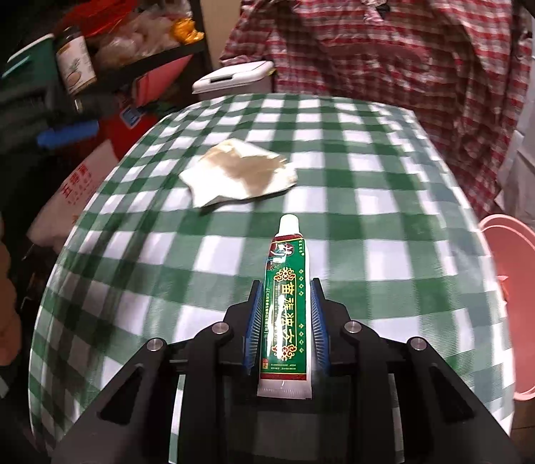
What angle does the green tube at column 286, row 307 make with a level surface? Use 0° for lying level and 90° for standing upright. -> 1°
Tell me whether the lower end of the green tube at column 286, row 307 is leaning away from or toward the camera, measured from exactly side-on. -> Toward the camera
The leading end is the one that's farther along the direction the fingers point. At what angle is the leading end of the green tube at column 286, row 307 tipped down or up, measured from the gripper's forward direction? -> Up by 38°
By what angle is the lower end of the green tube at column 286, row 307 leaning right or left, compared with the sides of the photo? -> Left by 1°
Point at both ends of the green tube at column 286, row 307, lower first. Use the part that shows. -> column 284, row 399 and column 288, row 214
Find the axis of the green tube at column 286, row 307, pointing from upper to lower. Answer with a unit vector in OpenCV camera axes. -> (-0.07, 0.79, -0.61)
